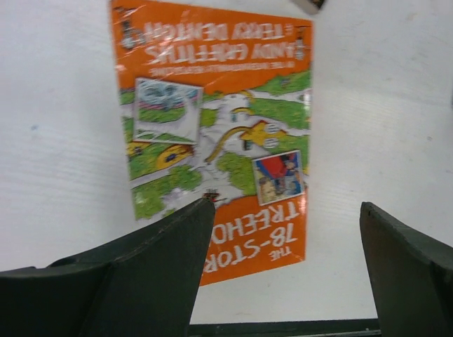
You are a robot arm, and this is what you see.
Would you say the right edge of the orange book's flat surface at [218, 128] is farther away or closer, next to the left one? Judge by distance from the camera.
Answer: Farther away.
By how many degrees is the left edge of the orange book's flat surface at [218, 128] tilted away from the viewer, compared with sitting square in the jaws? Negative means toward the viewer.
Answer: -26
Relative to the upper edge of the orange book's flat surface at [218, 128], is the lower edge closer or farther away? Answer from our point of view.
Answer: Farther away.
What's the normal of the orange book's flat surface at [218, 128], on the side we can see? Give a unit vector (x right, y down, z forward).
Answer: (0.23, 0.26, -0.94)
